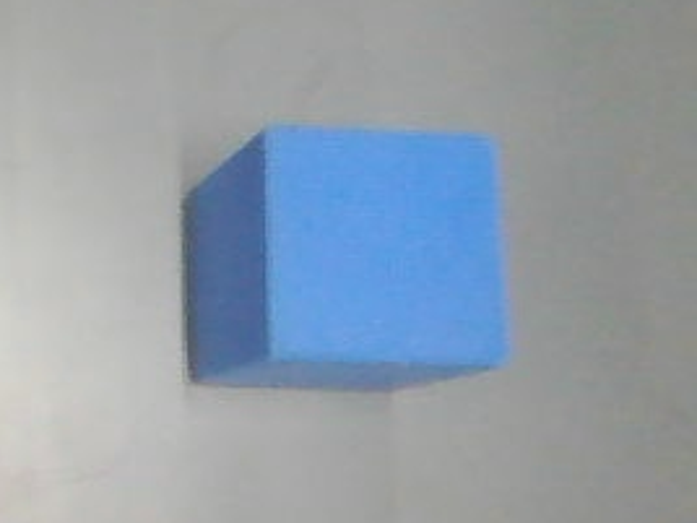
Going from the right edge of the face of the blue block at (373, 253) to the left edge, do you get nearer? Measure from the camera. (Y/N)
Y

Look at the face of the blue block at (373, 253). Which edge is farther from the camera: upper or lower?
Upper.

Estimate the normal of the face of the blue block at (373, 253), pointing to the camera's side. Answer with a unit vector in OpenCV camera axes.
(0.44, -0.23, -0.87)

